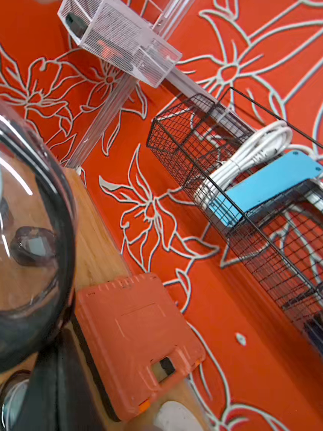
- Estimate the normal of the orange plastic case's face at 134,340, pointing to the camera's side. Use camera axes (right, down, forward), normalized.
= [0.67, -0.64, -0.38]
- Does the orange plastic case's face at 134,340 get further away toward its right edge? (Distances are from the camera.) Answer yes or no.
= yes
